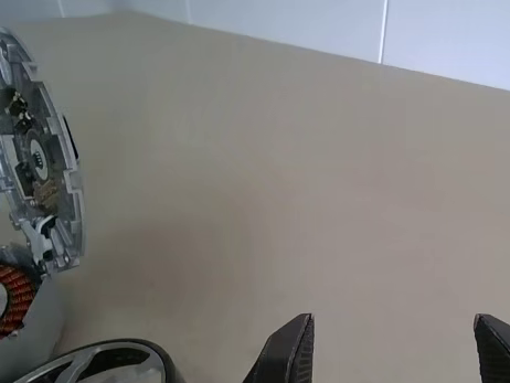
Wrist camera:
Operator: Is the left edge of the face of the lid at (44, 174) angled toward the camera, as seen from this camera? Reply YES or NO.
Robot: NO
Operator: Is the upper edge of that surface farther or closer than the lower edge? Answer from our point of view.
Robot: Closer.
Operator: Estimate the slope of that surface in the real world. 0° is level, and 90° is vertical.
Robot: 78°.
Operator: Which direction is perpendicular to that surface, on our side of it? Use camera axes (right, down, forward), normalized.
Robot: x=-0.69, y=0.20, z=-0.69
